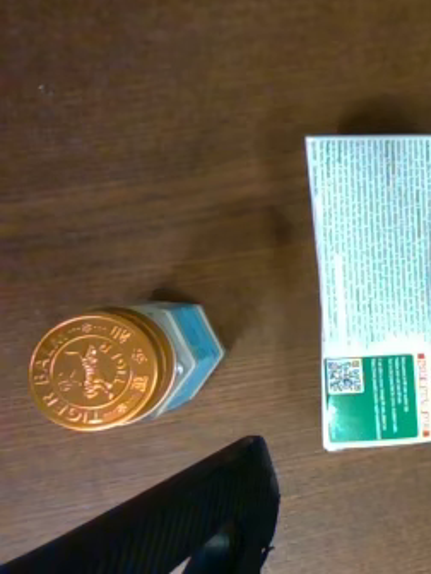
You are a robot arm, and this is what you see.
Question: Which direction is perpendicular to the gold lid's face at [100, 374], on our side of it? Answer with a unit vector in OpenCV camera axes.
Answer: x=-0.40, y=0.05, z=-0.91

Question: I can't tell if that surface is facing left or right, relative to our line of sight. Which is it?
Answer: Left.

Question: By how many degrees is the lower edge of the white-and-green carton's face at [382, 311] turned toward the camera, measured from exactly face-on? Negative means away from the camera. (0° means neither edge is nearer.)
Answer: -6

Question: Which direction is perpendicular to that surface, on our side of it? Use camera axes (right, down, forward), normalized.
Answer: x=-0.36, y=0.05, z=-0.93

